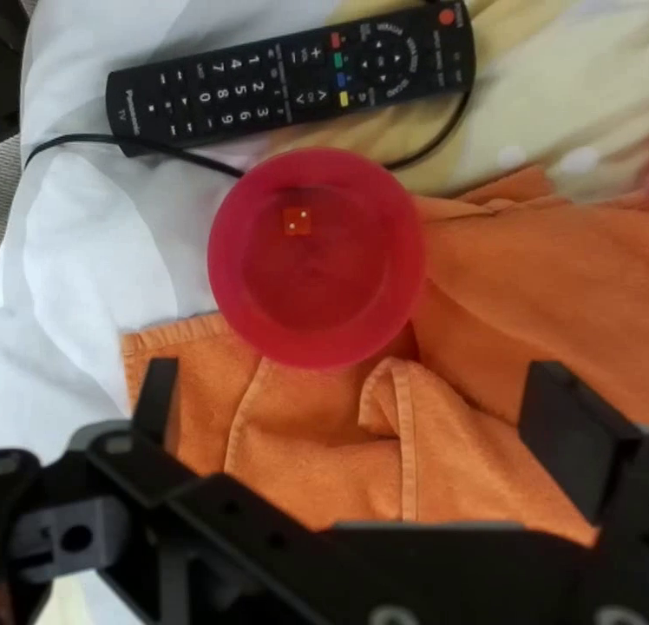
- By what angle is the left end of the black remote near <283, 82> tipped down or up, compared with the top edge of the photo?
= Down by 11°
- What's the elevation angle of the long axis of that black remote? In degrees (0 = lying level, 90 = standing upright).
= 2°
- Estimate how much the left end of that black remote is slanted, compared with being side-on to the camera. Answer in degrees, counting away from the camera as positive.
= -2
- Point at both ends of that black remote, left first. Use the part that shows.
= <107, 116> and <474, 45>
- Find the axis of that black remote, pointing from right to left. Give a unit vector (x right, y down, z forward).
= (-0.99, 0.15, -0.04)
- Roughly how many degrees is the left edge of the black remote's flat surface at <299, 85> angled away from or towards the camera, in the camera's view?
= Towards by 2°
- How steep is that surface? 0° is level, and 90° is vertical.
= 8°
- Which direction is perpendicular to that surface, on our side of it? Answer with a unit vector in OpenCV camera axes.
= (0.07, 0.22, -0.97)
